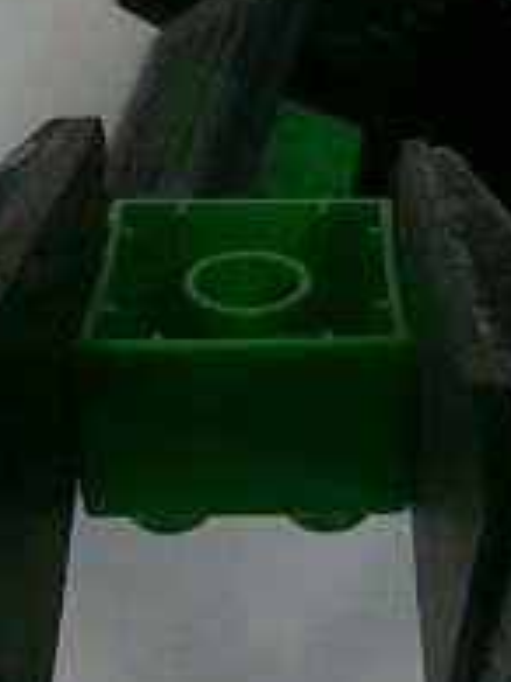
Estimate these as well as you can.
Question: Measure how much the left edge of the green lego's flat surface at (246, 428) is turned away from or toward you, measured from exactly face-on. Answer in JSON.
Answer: {"direction": "away", "degrees": 4}

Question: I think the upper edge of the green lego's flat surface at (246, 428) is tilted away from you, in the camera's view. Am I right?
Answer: no

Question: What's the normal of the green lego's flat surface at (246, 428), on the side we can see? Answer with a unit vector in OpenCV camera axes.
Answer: [-0.05, 0.51, -0.86]

